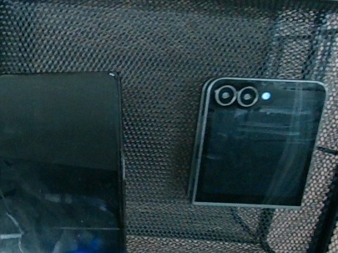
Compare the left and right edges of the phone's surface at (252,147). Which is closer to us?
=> Left.
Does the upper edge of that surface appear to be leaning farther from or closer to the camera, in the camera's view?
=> Closer.
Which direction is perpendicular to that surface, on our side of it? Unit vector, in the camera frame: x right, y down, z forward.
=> x=0.24, y=0.16, z=-0.96
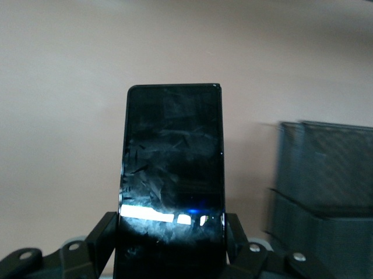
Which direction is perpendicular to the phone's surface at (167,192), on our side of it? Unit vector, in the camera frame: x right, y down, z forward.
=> x=-0.10, y=-0.22, z=-0.97
